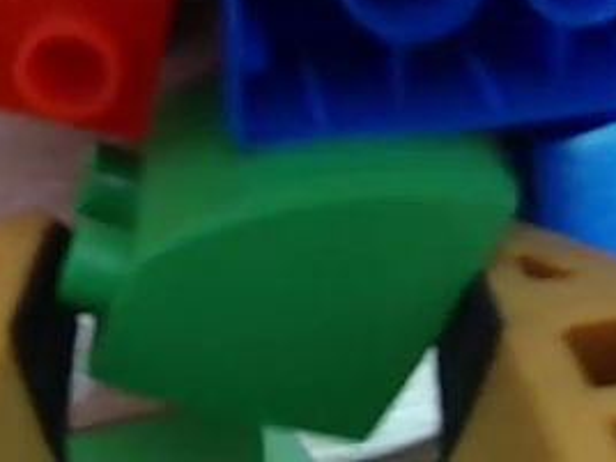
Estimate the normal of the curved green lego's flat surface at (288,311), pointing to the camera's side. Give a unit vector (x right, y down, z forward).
x=0.10, y=0.66, z=-0.75
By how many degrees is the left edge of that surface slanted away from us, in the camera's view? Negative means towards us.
-7
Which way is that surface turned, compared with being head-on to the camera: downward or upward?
down
